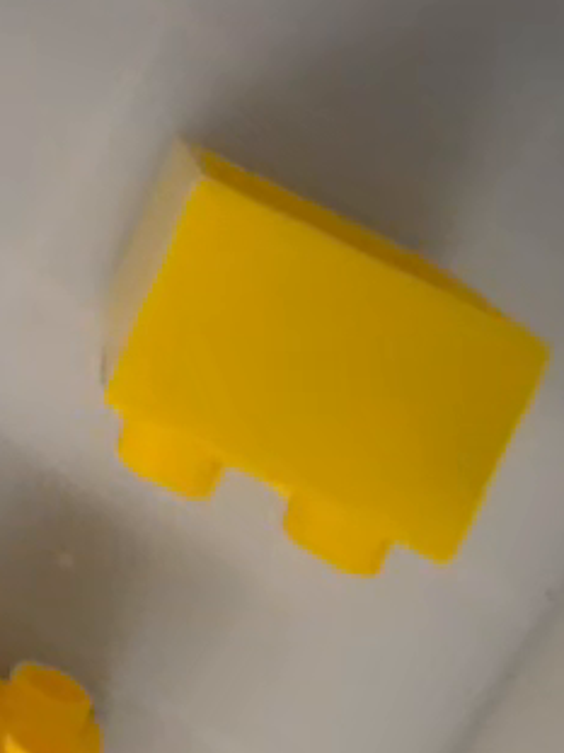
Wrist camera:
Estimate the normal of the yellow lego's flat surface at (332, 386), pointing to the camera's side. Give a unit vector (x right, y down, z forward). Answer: (0.13, 0.25, -0.96)
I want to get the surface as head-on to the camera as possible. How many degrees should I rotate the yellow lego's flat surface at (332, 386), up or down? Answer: Turn it 15 deg up
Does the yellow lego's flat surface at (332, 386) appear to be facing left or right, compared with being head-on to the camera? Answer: Right
